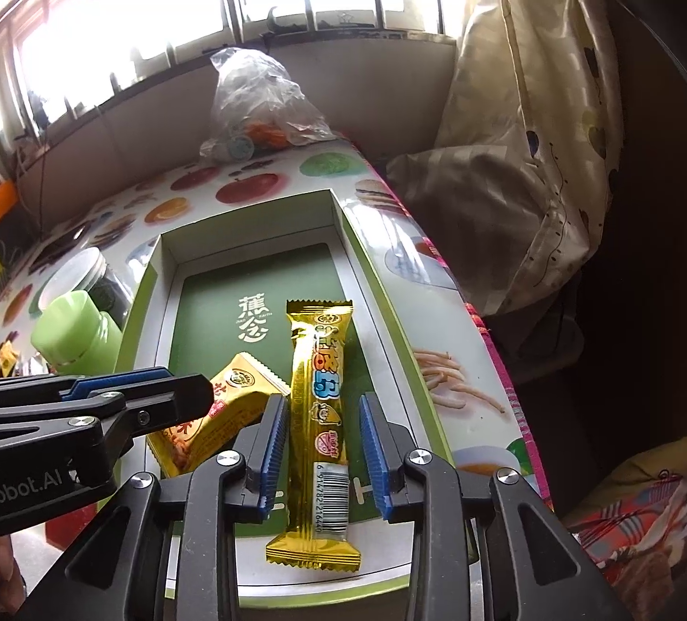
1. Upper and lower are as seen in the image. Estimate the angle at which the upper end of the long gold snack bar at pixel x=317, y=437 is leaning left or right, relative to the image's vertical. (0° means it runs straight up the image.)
1° right
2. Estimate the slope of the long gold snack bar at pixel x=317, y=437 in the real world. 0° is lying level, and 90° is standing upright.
1°
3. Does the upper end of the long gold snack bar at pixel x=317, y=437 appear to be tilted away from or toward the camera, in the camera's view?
Away
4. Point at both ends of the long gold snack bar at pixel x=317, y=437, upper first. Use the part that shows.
x=319, y=300 and x=314, y=571
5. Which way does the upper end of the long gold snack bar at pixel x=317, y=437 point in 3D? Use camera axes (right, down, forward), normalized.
(-0.04, -0.76, 0.65)
